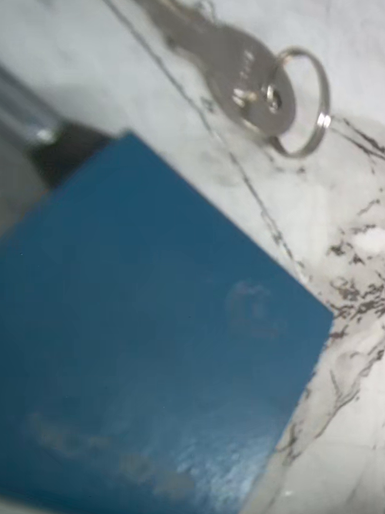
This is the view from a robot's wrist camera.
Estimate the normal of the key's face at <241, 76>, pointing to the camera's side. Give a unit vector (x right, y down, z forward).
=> [0.36, -0.23, -0.90]
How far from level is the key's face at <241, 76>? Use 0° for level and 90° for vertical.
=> 0 degrees
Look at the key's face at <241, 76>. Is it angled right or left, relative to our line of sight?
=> right
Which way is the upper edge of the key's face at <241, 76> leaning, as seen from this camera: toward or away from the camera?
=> away from the camera
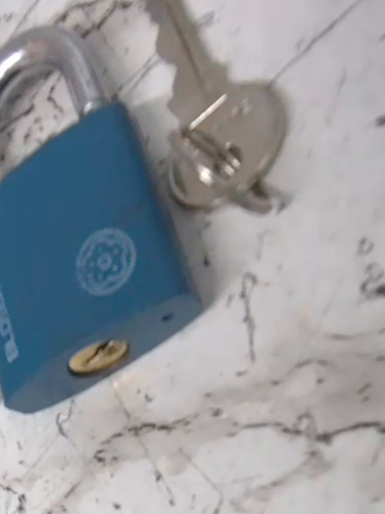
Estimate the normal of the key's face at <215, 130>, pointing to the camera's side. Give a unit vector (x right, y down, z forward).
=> [-0.41, -0.36, -0.84]
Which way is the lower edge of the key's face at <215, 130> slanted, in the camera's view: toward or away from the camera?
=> toward the camera
